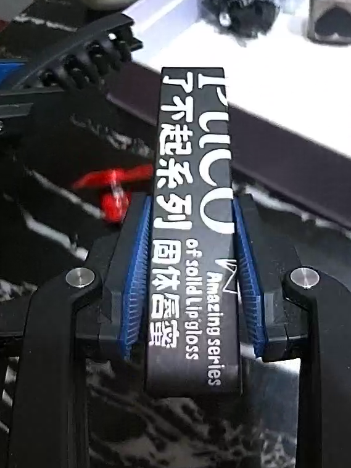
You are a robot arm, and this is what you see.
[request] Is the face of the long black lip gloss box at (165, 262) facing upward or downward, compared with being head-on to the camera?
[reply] Up.
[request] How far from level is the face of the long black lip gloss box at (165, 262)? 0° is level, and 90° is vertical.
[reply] 10°.
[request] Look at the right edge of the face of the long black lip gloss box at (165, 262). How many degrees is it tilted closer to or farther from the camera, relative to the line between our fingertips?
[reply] 1° farther.
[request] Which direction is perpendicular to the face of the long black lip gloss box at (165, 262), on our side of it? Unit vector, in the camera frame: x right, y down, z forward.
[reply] (-0.01, -0.38, -0.93)
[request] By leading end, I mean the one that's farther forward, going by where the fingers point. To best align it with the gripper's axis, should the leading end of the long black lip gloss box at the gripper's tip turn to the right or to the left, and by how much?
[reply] Turn it 1° left.
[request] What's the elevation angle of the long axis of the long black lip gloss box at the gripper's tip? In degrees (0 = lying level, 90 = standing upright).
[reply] 1°.
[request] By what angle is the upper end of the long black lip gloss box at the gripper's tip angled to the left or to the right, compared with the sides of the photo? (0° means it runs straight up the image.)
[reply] 1° right.
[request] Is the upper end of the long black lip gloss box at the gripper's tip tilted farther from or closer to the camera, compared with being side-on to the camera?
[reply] Farther.
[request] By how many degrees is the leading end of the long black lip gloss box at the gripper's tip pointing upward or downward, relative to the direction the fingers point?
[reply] 33° up.
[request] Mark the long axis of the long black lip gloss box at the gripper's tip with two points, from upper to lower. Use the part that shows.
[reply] (195, 66) and (190, 396)
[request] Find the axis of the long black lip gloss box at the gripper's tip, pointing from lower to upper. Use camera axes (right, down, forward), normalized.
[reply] (0.04, -0.92, 0.38)
